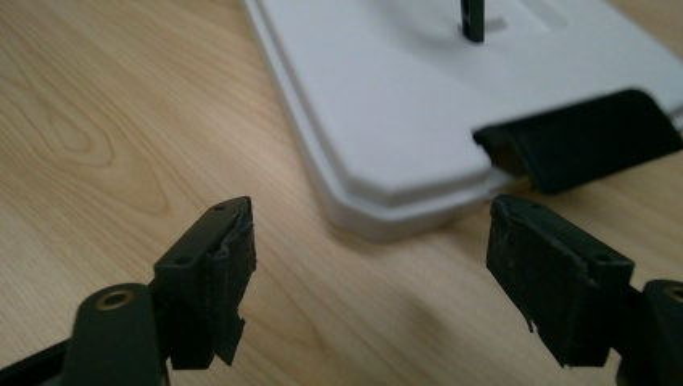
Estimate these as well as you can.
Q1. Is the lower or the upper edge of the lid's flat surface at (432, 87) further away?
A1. the upper edge

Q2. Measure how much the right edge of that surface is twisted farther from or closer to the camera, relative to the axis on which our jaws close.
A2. farther from the camera by 3 degrees

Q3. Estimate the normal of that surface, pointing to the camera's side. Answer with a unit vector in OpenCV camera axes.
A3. (0.06, -0.51, -0.86)

